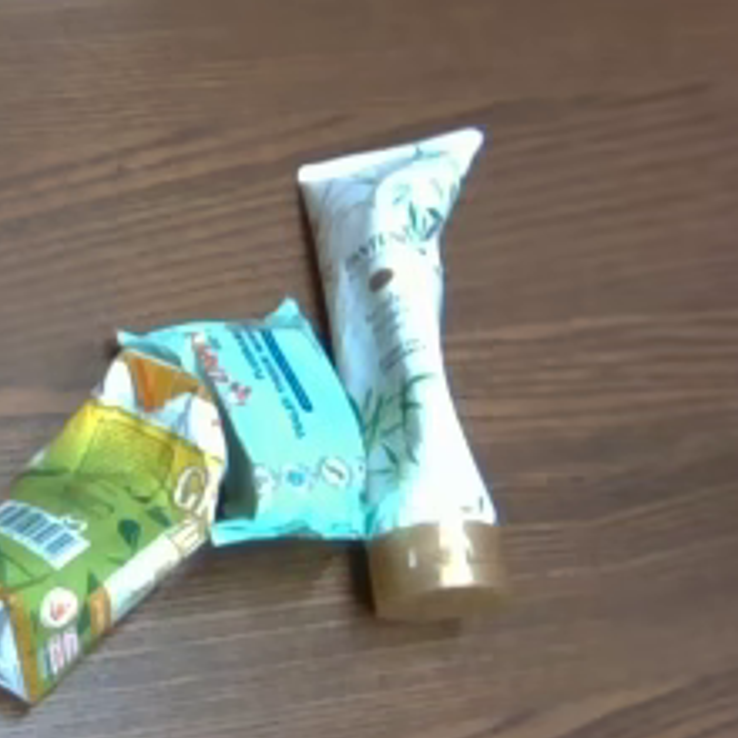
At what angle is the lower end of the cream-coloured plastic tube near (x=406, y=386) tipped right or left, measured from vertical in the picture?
11° right.
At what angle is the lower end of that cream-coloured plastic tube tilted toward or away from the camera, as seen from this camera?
27° toward the camera.
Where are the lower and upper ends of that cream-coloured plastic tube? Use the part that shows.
(x=452, y=616) and (x=359, y=151)
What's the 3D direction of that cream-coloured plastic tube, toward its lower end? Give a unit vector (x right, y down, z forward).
(0.18, 0.87, -0.45)
